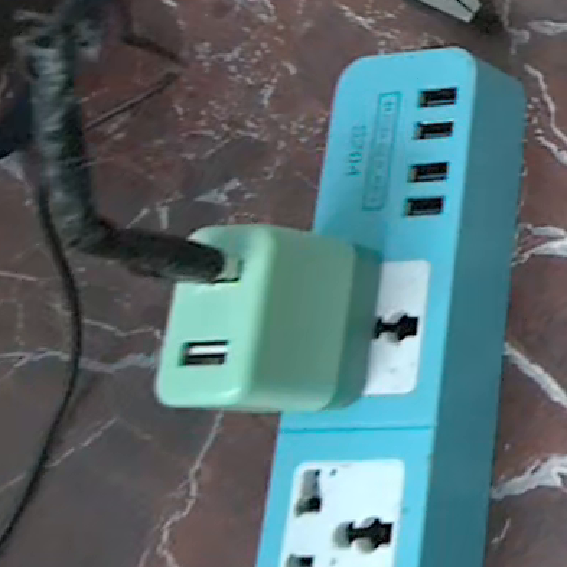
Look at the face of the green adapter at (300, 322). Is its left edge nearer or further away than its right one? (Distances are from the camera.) nearer
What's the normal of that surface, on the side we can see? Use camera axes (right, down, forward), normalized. [0.77, 0.03, -0.64]
